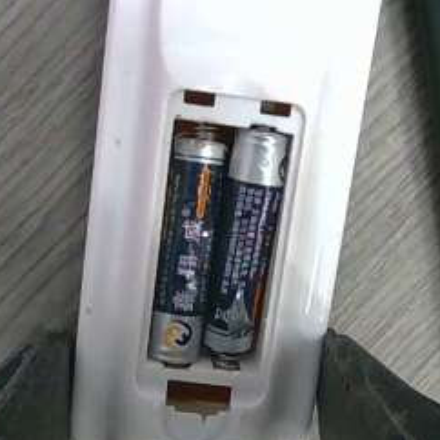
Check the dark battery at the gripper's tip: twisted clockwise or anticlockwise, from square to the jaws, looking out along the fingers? clockwise
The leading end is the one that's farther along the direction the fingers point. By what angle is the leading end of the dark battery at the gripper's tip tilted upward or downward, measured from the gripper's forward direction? up by 54 deg
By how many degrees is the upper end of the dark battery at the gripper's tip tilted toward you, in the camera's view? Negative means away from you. 13
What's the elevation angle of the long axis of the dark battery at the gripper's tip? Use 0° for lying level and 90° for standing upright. 3 deg
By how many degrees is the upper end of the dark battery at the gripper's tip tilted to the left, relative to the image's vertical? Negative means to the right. -10
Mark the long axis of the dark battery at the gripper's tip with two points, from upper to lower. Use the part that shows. (264, 129) and (224, 368)
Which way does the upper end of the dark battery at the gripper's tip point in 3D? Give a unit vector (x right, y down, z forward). x=0.15, y=-0.97, z=-0.18
